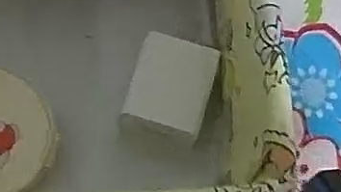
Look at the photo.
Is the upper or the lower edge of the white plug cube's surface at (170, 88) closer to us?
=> Lower
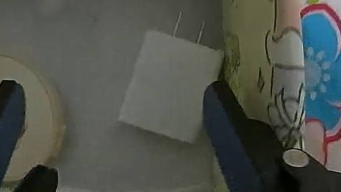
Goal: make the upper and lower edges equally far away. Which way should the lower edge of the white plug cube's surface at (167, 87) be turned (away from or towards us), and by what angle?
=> Turn it towards us by 1°
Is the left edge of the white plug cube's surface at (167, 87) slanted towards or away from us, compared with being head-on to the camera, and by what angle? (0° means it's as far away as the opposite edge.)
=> 0°
